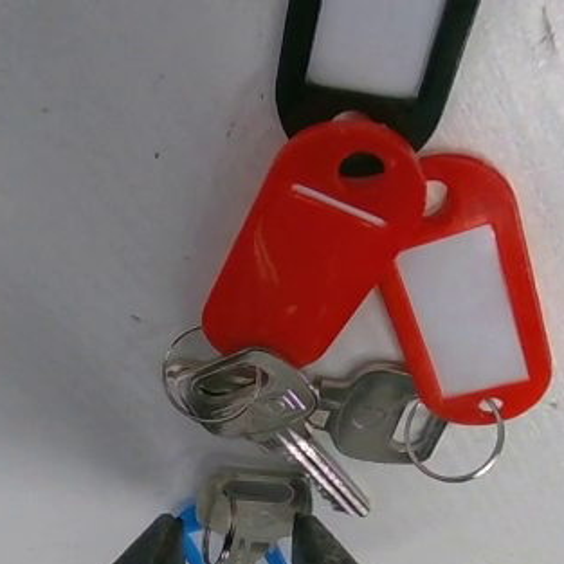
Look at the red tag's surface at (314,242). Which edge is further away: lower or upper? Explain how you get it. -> Normal (right, down, forward): [-0.05, 0.62, -0.78]
Result: lower
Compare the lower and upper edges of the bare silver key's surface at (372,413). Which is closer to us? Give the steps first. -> Normal (right, down, forward): [-0.09, 0.56, -0.82]
Result: upper
